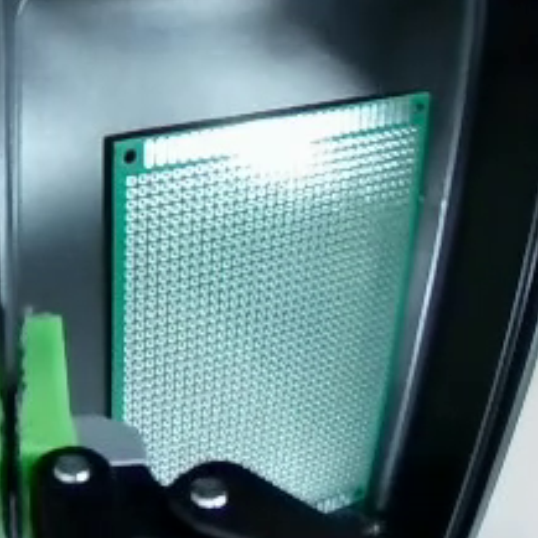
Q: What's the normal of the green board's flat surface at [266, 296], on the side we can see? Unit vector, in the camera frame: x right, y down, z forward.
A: [0.52, 0.43, -0.74]
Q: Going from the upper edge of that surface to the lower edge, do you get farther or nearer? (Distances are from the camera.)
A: Farther.
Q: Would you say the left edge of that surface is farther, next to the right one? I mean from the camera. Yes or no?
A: No.
